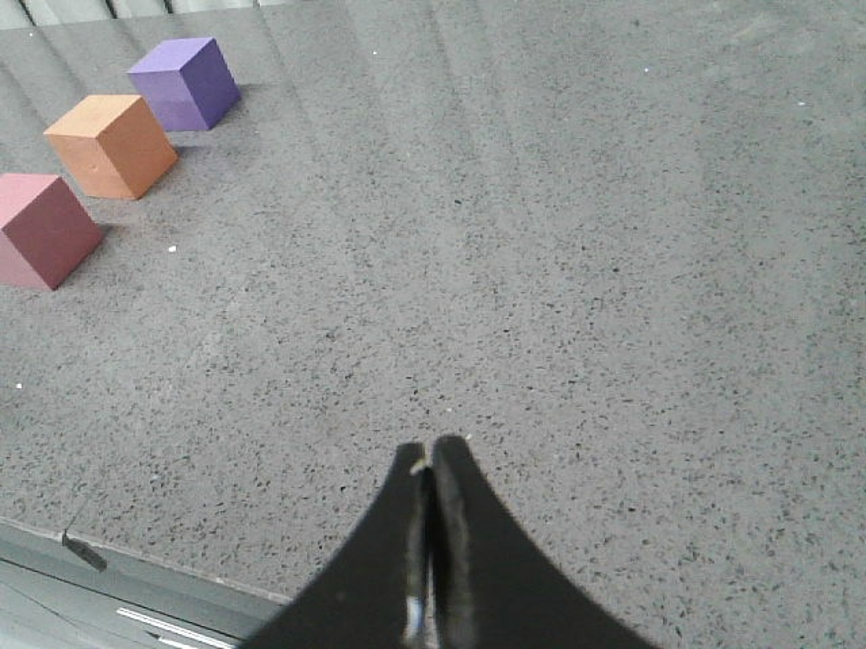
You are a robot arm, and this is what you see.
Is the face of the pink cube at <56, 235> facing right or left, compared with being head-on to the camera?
right
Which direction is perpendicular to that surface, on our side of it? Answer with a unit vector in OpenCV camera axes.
x=0.90, y=0.17, z=-0.41
